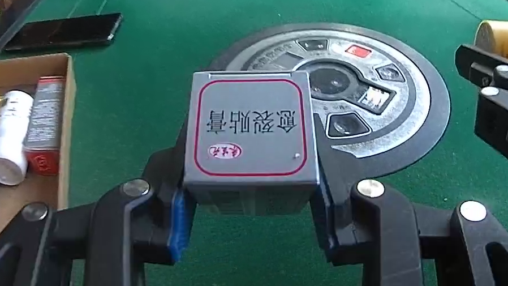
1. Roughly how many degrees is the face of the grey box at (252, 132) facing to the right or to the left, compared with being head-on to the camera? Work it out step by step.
Normal (right, down, forward): [-0.03, -0.40, -0.91]
Result: To the left by 2°
